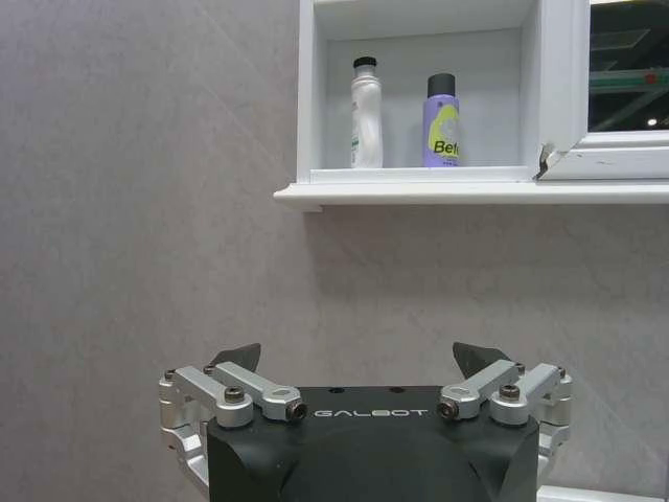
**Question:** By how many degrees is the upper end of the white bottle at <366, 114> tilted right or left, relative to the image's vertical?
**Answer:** 2° left

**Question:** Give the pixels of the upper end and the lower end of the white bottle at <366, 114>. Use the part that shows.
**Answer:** <364, 57> and <368, 168>

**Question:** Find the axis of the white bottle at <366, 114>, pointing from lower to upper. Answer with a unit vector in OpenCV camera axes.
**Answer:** x=-0.03, y=-1.00, z=0.04

